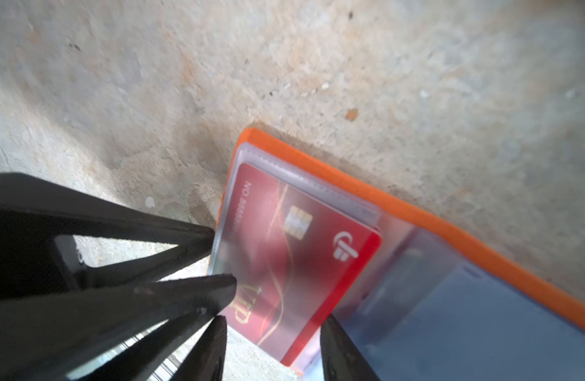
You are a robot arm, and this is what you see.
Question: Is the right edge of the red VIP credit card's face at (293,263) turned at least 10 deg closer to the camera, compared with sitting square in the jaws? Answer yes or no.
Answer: yes

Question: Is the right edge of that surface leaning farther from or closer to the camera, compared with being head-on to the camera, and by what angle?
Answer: 23 deg closer to the camera

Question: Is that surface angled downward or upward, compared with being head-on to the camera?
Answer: downward

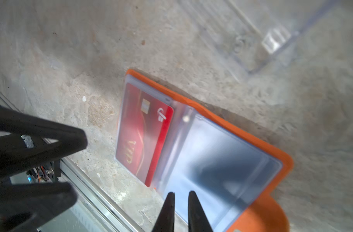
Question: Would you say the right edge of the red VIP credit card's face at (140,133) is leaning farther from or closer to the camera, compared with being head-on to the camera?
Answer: closer to the camera

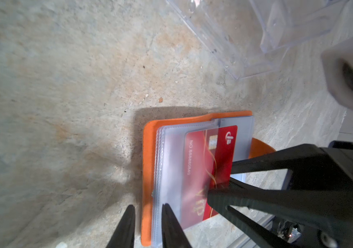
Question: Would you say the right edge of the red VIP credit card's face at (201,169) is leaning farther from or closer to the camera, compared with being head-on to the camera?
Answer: farther from the camera

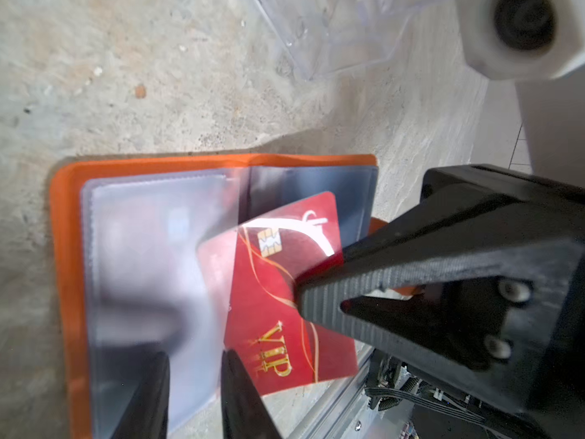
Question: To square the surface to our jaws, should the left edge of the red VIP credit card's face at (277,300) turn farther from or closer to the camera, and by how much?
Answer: turn it 10 deg farther from the camera

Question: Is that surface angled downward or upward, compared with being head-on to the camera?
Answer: downward

